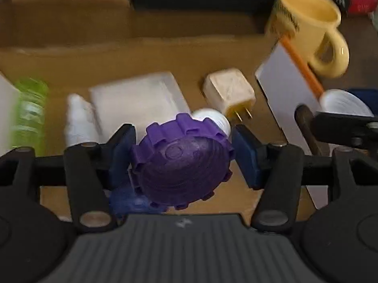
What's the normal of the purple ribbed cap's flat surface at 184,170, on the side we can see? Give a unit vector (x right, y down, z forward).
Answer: x=0.22, y=0.56, z=-0.80
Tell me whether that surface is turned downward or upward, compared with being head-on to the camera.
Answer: Downward.
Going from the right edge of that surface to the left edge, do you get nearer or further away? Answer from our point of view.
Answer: Nearer.
